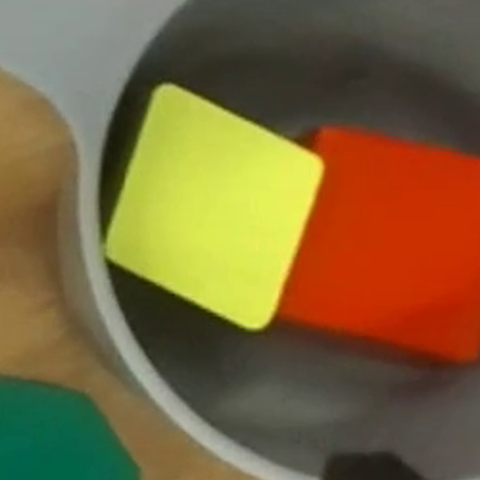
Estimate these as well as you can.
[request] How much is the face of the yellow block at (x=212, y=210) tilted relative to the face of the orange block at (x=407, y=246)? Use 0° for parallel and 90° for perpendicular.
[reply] 2 deg.
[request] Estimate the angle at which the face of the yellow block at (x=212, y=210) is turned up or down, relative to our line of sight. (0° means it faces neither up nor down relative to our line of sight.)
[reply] Up by 1 deg.
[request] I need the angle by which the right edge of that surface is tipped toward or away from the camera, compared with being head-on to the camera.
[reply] Away from the camera by 18 deg.
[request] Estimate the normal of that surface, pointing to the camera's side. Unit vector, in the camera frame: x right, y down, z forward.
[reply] [0.33, 0.00, -0.95]
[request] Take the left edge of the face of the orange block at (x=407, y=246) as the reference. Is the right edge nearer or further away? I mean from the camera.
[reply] Further away.
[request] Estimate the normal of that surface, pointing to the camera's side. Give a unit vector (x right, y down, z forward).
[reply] [0.30, -0.01, -0.95]
